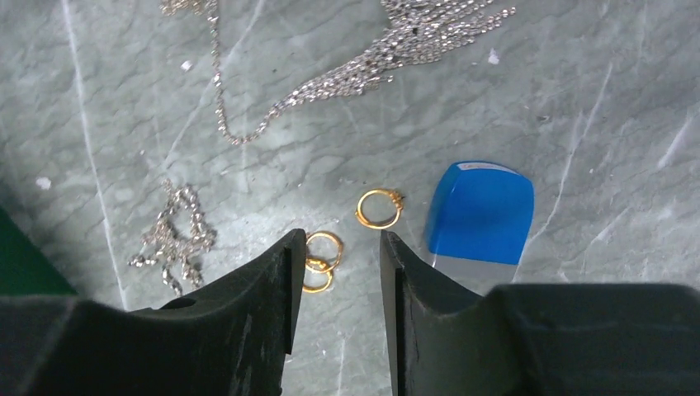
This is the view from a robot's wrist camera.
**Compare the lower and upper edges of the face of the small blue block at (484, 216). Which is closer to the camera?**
the upper edge

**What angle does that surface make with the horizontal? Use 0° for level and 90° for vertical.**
3°

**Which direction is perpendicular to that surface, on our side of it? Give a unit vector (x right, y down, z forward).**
(-0.01, 0.30, -0.95)

